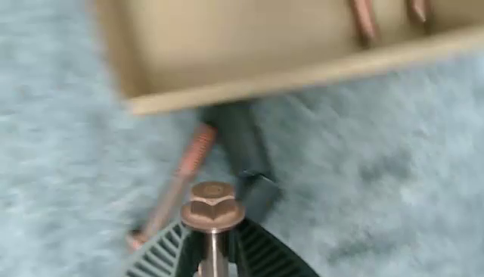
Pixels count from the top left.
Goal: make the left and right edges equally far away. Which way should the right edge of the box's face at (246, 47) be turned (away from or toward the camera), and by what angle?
turn it toward the camera by 5 deg
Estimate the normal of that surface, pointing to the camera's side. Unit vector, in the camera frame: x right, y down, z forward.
(0.07, -0.03, -1.00)
